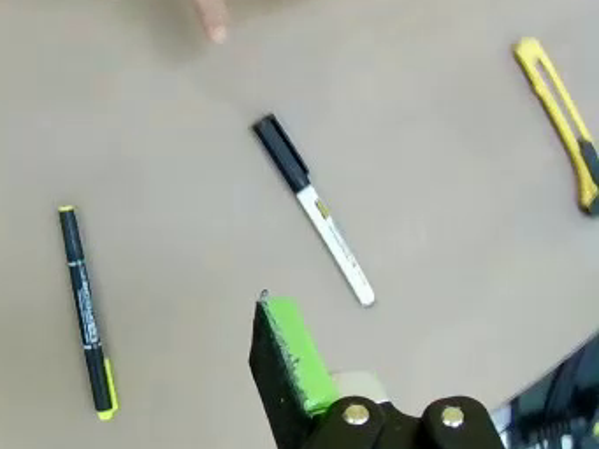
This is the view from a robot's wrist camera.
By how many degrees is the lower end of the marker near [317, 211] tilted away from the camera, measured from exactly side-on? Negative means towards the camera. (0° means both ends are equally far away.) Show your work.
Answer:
Ends: lower [370, 305]; upper [261, 118]
Axis, upper to lower (right, down, forward): [0.50, 0.83, 0.24]
Result: 14
